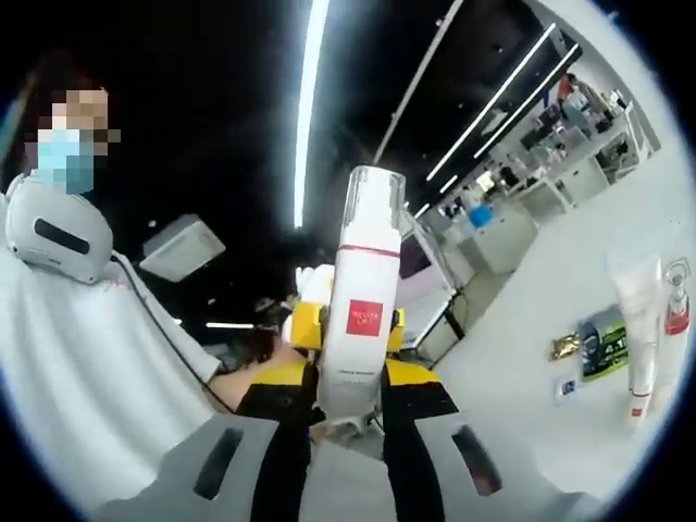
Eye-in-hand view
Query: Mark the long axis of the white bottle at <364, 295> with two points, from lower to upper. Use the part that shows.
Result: <342, 421> and <380, 168>
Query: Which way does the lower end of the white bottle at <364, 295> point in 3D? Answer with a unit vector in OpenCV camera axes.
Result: x=-0.15, y=0.98, z=-0.11
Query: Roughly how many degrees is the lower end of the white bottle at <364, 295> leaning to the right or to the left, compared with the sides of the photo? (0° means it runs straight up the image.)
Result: 9 degrees left.
